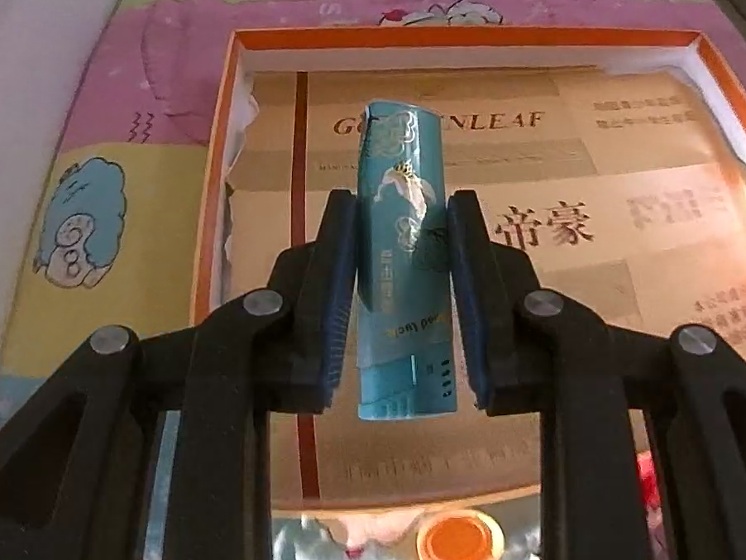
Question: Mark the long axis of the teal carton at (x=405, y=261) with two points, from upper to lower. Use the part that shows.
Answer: (x=402, y=101) and (x=408, y=420)

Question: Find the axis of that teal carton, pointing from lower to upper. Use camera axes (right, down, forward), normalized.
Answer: [0.01, -0.99, 0.15]

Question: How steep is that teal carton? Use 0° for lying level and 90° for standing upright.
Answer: 13 deg.

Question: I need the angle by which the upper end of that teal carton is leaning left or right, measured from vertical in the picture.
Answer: 1 deg left.

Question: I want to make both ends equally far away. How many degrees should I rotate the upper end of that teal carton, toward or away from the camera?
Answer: Turn it 12 deg toward the camera.

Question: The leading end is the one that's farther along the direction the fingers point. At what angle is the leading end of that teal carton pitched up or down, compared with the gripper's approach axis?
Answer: 43 deg up.

